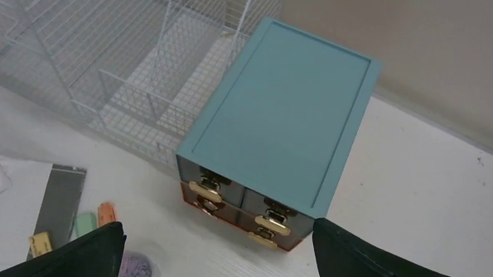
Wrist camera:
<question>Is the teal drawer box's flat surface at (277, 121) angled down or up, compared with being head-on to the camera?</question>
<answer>Up.</answer>
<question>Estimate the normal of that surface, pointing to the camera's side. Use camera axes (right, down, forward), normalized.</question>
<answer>(0.11, -0.52, -0.85)</answer>
